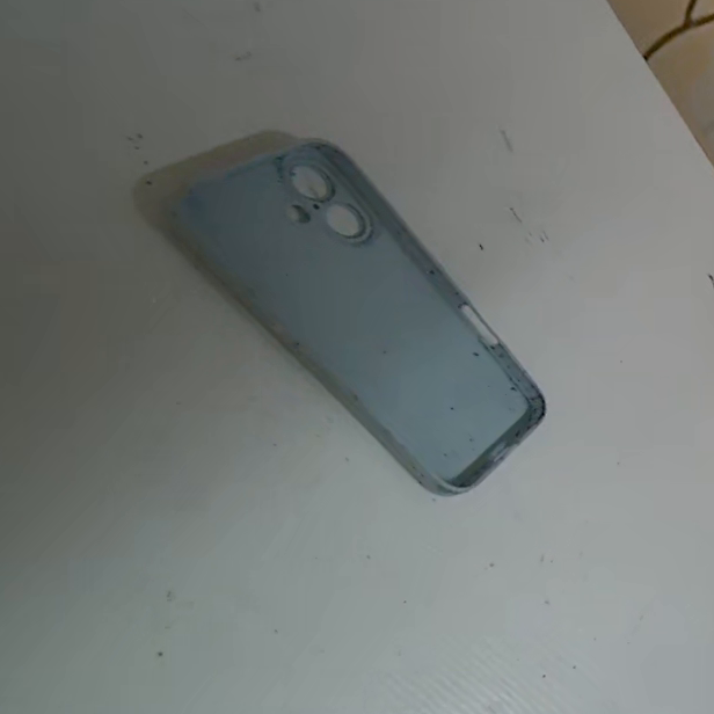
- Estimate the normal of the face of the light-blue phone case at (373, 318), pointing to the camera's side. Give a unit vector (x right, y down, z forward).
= (0.51, -0.31, -0.80)
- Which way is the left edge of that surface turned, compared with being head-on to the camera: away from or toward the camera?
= Toward
